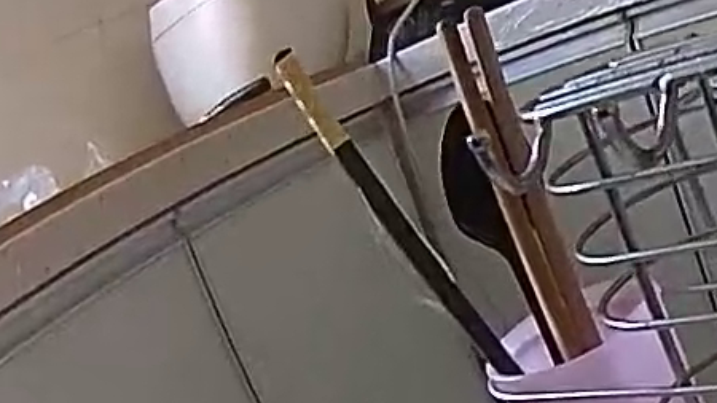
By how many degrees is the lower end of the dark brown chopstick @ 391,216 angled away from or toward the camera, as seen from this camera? Away by 2 degrees
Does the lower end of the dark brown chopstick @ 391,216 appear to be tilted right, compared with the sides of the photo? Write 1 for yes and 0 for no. 1
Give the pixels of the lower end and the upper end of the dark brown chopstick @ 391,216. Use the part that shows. 515,374 and 277,53
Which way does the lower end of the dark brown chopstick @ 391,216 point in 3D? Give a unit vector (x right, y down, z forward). [0.63, 0.78, 0.01]
